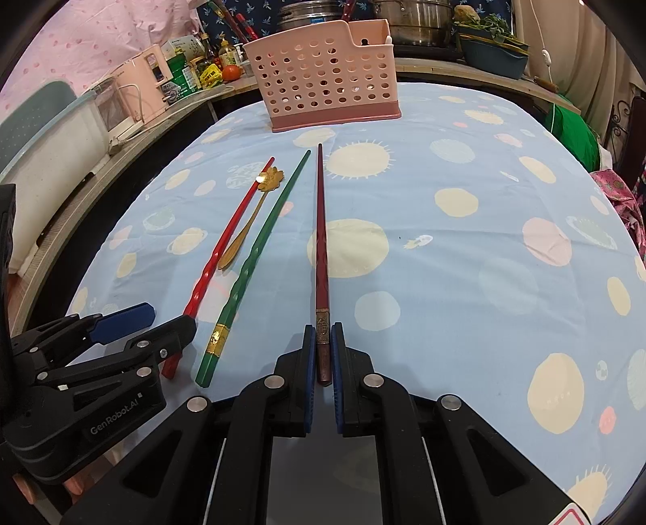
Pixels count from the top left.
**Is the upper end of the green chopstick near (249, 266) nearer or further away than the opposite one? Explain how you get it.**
Ends: upper (309, 150); lower (201, 386)
Axis, lower to upper (right, down, forward): (0.22, -0.79, 0.58)
Result: Further away.

